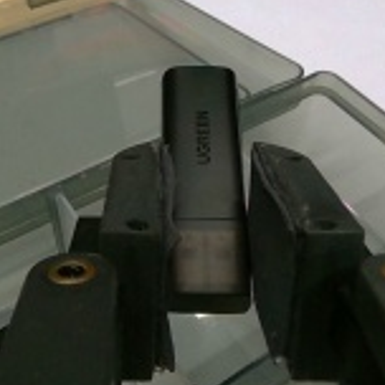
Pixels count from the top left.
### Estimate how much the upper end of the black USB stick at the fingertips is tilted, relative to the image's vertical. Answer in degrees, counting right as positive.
-4

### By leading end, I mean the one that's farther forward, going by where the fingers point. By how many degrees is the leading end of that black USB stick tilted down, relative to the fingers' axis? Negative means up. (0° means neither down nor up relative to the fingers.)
-44

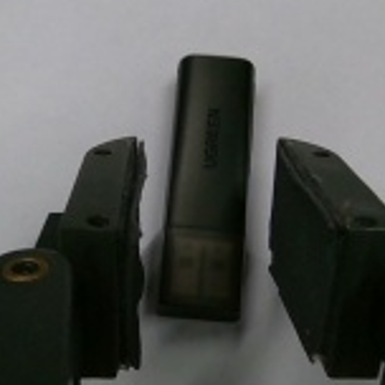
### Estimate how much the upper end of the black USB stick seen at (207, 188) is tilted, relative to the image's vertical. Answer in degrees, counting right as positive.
5

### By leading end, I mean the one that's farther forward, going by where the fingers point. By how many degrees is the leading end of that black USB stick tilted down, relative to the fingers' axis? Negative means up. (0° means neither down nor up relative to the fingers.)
-45

